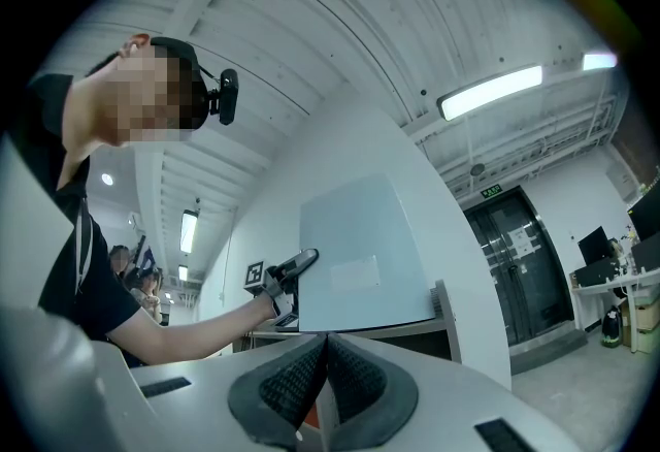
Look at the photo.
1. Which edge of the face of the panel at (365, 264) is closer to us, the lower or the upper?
lower
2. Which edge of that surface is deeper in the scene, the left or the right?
left
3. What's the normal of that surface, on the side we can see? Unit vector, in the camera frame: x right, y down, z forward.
[-0.47, -0.47, -0.75]
